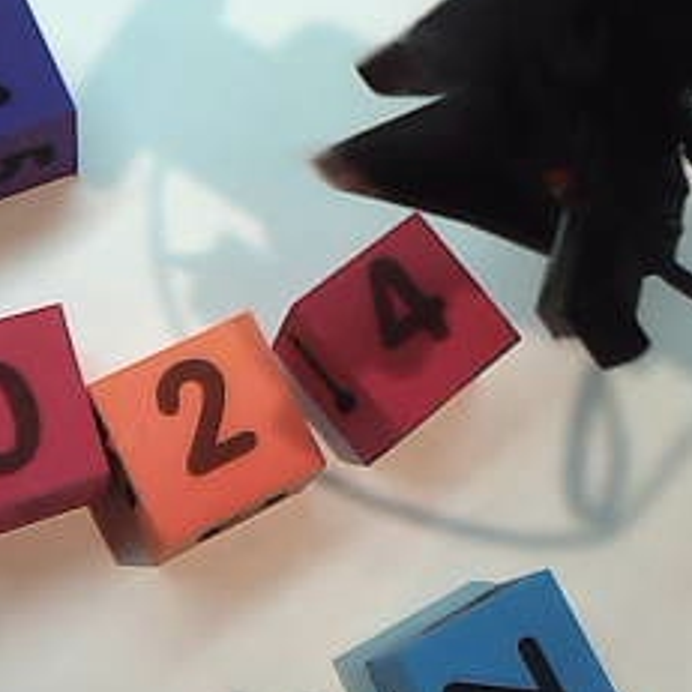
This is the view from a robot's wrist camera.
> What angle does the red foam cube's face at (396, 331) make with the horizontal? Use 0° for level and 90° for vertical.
1°
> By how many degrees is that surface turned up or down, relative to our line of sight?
14° up
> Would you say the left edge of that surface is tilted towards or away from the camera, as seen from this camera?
towards the camera
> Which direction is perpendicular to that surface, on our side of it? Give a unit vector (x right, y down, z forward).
[0.17, -0.23, -0.96]
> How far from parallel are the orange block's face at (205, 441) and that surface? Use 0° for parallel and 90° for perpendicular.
1°
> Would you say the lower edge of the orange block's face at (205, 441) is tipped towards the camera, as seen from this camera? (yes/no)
yes
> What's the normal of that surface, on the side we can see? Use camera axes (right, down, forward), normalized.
[0.16, -0.24, -0.96]
